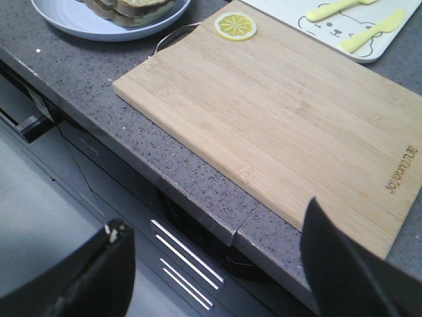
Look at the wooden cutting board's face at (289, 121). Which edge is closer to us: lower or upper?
The lower edge.
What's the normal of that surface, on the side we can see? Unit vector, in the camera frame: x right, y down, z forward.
(0.07, -0.53, -0.85)
